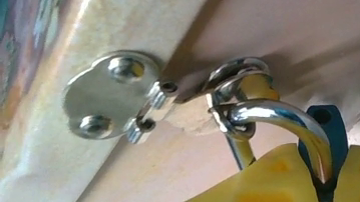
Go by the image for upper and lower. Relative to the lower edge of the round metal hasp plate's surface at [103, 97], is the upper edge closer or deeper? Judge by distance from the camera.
Closer.
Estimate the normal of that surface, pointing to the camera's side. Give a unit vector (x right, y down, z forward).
x=0.10, y=0.76, z=-0.64
